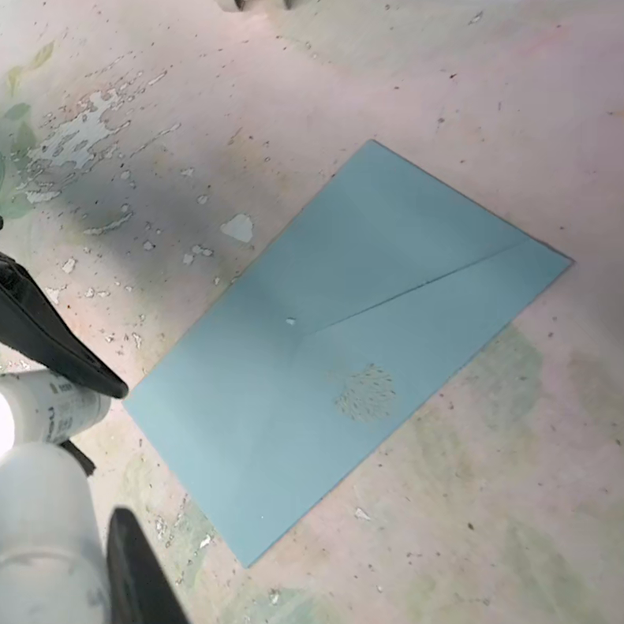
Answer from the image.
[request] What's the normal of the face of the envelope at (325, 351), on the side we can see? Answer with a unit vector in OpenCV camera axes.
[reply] (-0.09, -0.19, -0.98)
